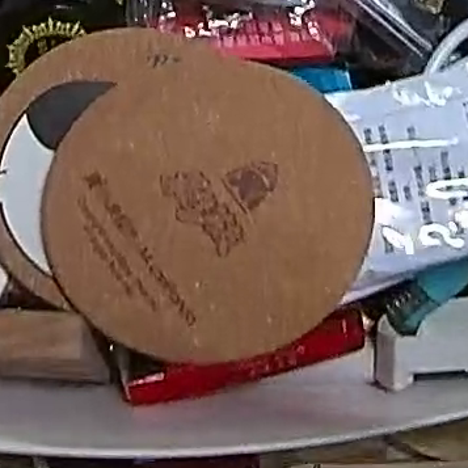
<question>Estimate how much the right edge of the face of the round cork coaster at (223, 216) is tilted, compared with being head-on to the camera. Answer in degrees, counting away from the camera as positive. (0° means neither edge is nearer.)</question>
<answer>7</answer>
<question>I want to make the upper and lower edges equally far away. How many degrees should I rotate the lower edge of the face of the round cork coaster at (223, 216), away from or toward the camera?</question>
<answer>Turn it 2° toward the camera.</answer>
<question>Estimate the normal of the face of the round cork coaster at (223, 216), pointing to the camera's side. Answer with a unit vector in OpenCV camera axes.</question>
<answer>x=0.14, y=0.06, z=-0.99</answer>
